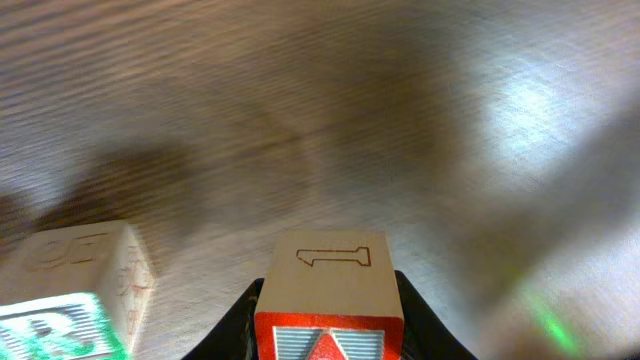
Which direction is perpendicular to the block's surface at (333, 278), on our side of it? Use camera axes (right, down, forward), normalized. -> [0.00, -0.88, -0.47]
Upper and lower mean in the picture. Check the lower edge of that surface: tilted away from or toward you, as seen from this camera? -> Toward.
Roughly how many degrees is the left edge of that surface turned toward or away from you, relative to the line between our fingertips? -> 0 degrees.
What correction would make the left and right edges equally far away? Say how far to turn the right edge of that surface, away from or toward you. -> Turn it 2 degrees toward me.
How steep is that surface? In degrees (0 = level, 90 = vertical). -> 89 degrees.
